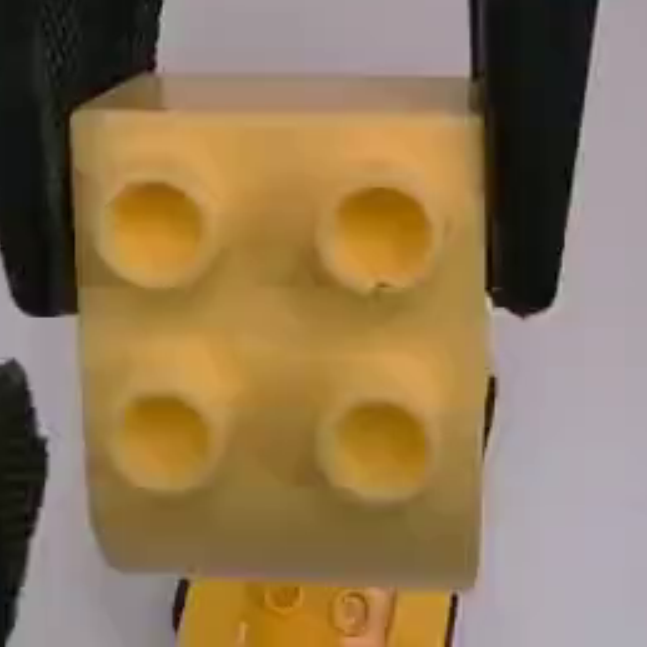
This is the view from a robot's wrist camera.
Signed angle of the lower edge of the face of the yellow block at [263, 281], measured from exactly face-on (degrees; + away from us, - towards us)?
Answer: 15
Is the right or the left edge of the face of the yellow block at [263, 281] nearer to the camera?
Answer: right
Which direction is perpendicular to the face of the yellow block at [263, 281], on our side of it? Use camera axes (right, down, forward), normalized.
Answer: (-0.12, 0.30, -0.95)
